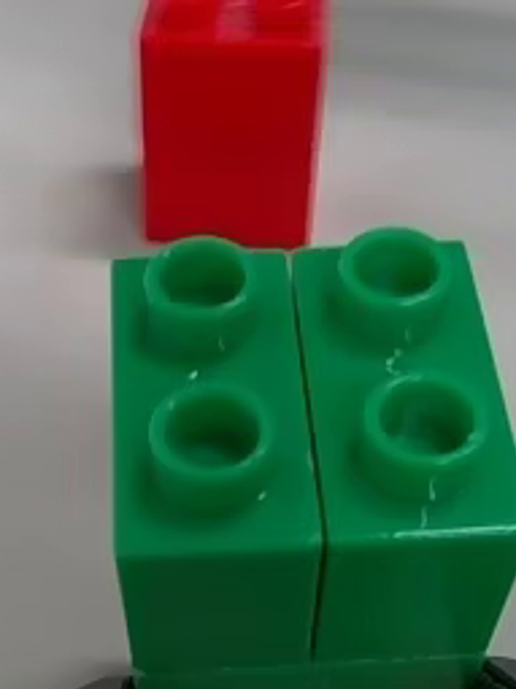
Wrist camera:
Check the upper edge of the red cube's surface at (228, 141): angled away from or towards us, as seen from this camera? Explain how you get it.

Normal (right, down, forward): x=-0.01, y=0.49, z=-0.87
Result: Towards us.

